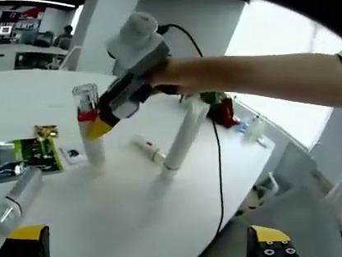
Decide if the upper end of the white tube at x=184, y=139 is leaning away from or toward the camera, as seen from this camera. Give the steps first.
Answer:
Ends: upper x=202, y=101; lower x=165, y=177
Axis, lower to upper (right, down, forward): [0.39, -0.87, -0.30]
Result: toward
